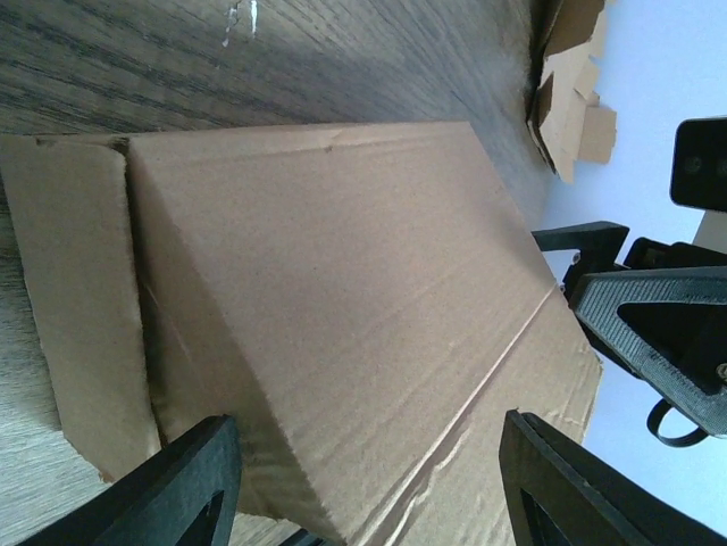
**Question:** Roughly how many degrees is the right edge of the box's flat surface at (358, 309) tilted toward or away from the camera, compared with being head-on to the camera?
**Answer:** 45° away

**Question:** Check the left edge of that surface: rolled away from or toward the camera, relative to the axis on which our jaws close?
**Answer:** Toward

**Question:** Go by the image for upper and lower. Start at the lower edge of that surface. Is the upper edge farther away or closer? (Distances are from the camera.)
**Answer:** Farther away

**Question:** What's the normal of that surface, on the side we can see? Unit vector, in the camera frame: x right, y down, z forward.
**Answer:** (0.67, -0.38, -0.63)

